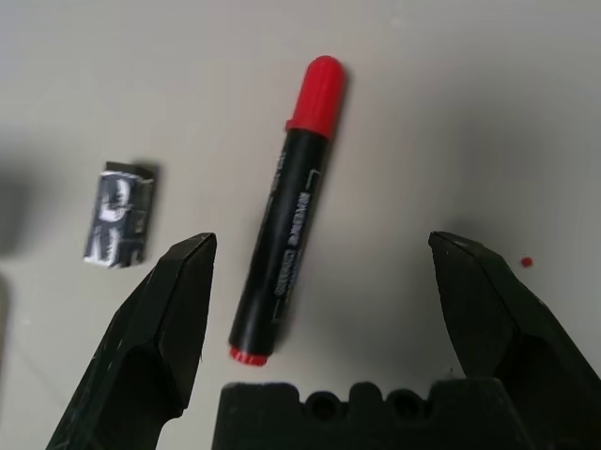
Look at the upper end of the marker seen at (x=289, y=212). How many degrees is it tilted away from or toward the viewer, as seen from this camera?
2° away from the viewer
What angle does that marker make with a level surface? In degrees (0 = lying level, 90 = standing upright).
0°
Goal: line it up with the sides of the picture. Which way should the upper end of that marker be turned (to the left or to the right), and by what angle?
Turn it 15° to the left
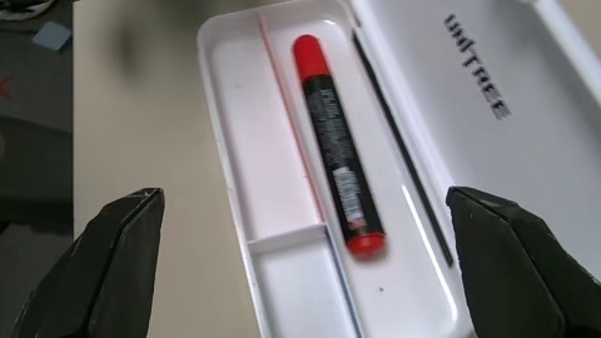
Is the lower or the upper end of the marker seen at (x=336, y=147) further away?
The upper end
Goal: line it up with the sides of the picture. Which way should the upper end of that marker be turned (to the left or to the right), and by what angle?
Turn it 17° to the right
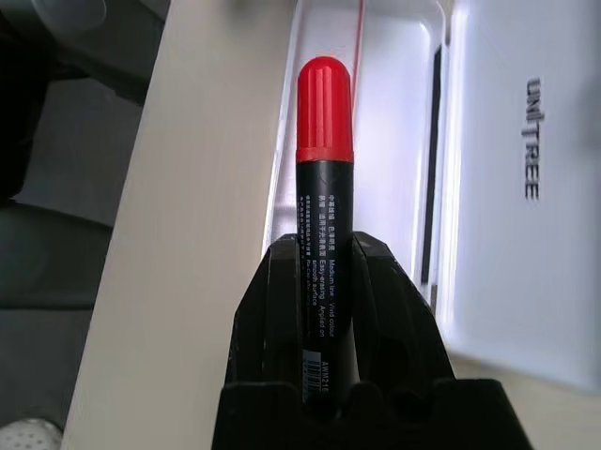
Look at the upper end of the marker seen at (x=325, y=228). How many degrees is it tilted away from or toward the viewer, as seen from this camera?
5° away from the viewer
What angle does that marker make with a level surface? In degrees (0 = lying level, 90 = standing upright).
4°
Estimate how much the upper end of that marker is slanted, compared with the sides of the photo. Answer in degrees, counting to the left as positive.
1
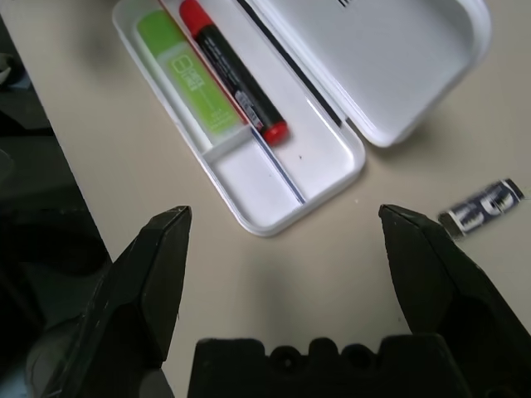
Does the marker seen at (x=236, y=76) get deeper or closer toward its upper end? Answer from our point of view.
Deeper
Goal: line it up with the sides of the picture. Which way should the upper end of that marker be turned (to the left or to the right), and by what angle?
Turn it 37° to the right
